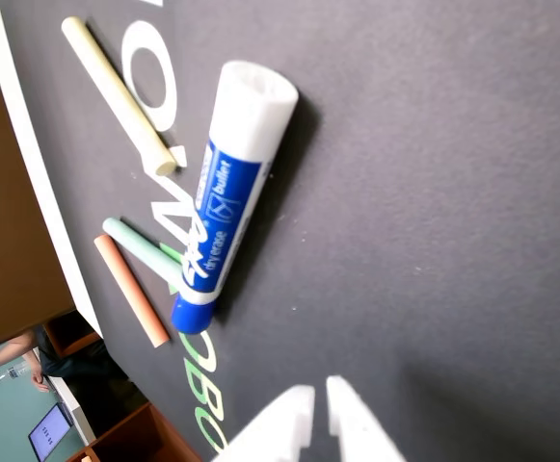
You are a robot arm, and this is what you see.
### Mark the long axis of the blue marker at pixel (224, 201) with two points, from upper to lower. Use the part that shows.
(261, 65) and (188, 333)

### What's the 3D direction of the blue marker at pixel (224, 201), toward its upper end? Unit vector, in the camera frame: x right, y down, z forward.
(0.31, -0.67, -0.67)

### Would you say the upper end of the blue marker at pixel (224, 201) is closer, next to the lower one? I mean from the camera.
yes

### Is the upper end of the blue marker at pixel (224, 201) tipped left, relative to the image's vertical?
no

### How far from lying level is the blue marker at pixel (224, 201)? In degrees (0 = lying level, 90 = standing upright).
0°

